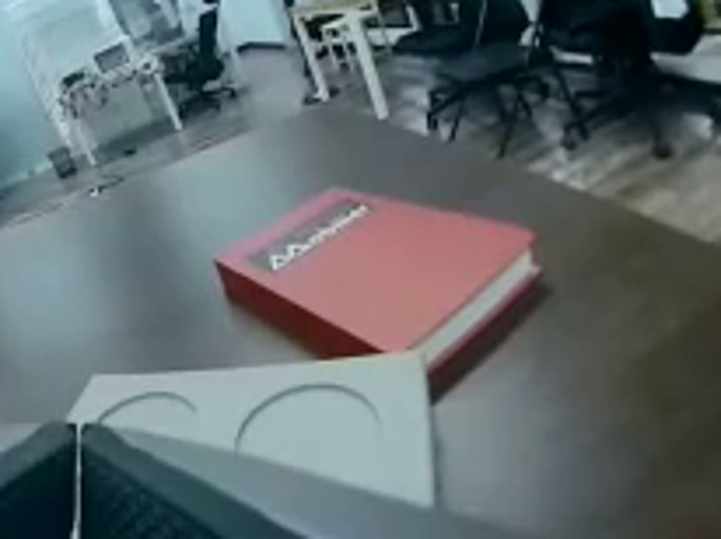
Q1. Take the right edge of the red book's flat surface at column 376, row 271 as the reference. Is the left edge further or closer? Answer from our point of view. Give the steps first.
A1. Normal (right, down, forward): x=-0.19, y=-0.83, z=-0.52
Result: further

